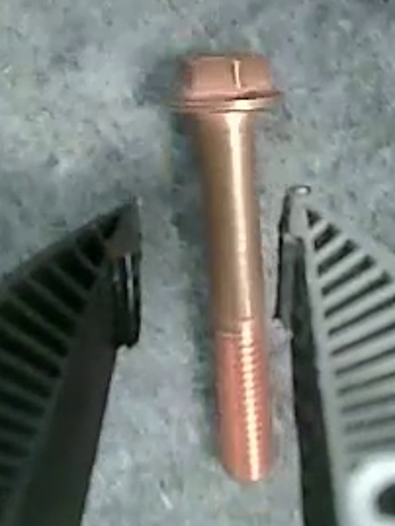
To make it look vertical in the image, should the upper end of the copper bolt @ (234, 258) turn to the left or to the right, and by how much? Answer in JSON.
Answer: {"turn": "right", "degrees": 3}
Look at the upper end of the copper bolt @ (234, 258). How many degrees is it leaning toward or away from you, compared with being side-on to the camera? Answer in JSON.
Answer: {"direction": "toward", "degrees": 15}
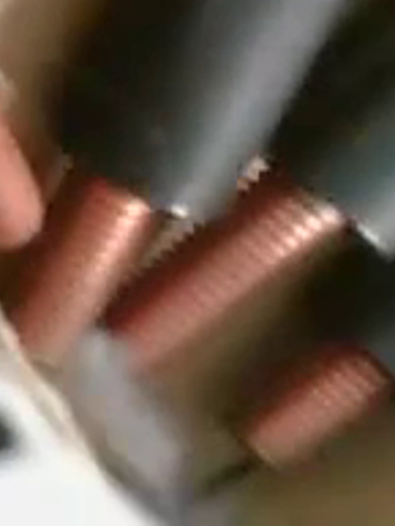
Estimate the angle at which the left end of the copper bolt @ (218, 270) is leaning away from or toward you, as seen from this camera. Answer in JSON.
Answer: {"direction": "away", "degrees": 4}
